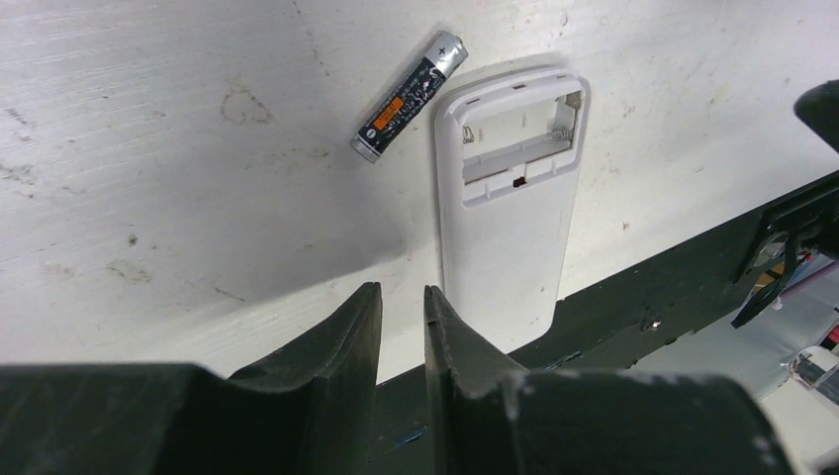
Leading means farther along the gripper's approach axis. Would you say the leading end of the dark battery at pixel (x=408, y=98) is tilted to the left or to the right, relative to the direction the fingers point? to the right
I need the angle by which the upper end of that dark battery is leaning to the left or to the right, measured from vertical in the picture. to the right by 40 degrees
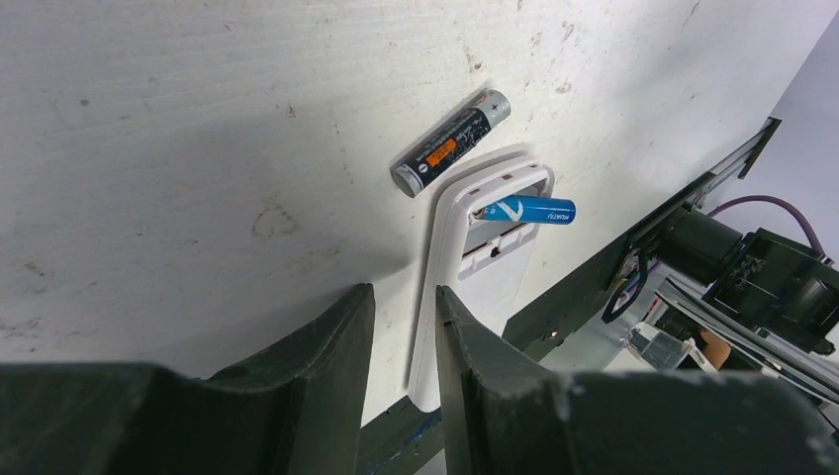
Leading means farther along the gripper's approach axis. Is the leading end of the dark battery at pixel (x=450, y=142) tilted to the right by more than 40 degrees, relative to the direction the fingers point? yes
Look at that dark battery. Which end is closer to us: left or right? the left end
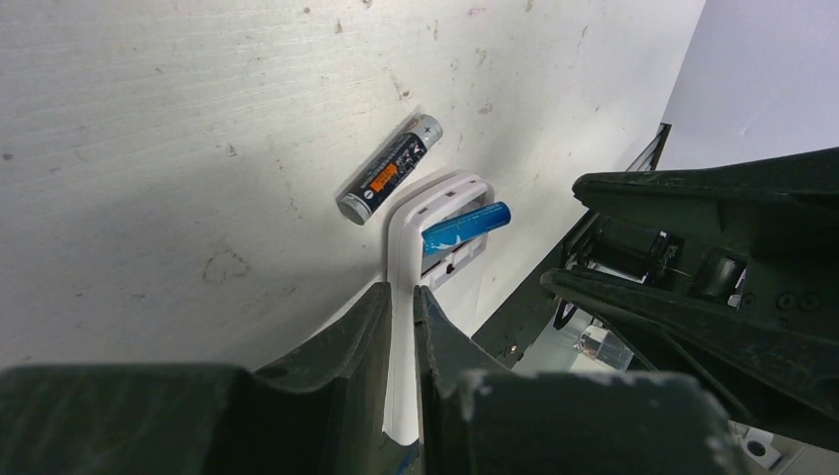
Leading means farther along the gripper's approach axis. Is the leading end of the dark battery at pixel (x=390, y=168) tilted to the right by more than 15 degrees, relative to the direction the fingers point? yes
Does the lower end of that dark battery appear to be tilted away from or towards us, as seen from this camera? towards us
